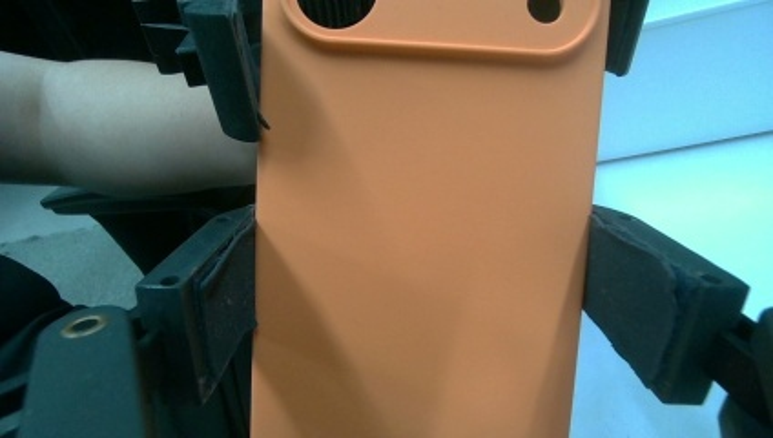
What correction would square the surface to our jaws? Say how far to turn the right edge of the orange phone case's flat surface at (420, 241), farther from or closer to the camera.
Turn it farther from the camera by 1°
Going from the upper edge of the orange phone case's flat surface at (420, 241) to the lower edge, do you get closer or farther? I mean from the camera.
Farther
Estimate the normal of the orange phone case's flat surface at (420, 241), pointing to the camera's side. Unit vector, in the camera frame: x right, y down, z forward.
(-0.01, 0.16, -0.99)
